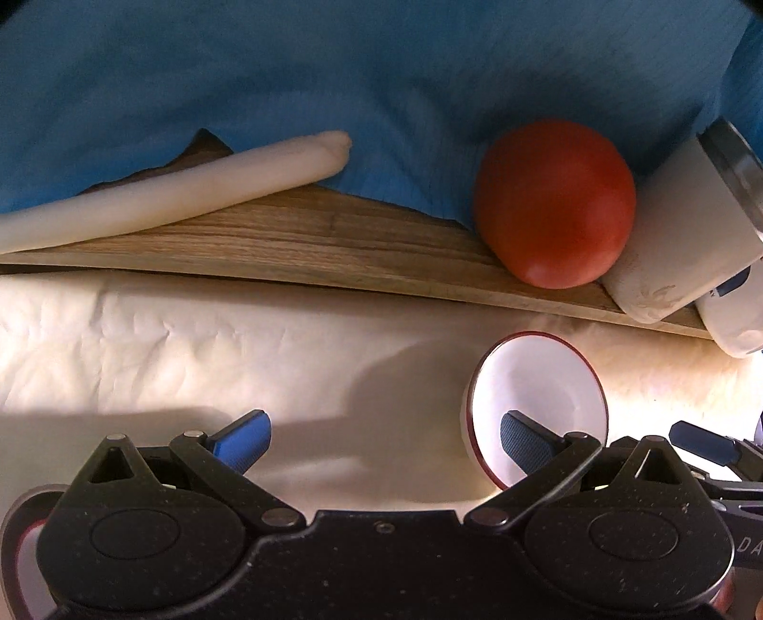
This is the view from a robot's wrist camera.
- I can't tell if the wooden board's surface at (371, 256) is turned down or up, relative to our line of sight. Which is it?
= up
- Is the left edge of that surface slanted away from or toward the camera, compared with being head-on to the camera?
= toward
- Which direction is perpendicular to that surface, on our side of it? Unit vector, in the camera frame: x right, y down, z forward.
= (0.18, -0.37, -0.91)
